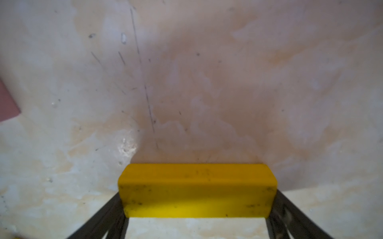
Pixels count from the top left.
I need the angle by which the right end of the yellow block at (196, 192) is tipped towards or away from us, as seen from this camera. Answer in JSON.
{"direction": "away", "degrees": 2}

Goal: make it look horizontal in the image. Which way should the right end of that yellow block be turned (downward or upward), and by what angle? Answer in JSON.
{"turn": "down", "degrees": 1}

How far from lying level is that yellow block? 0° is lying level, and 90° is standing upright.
0 degrees.

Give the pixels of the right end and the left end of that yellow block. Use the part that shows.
(279, 191) and (115, 192)

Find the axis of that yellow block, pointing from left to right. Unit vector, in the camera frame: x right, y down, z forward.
[1.00, -0.01, -0.01]

